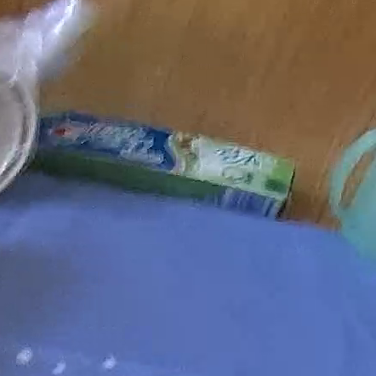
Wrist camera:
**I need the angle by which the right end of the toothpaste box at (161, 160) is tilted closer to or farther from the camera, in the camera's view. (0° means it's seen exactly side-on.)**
Closer by 6°.

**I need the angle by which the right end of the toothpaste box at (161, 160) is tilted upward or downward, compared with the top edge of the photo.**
Down by 12°.

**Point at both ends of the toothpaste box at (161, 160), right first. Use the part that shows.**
(289, 192) and (34, 137)

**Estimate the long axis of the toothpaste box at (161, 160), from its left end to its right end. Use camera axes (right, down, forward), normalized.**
x=0.96, y=0.27, z=-0.05

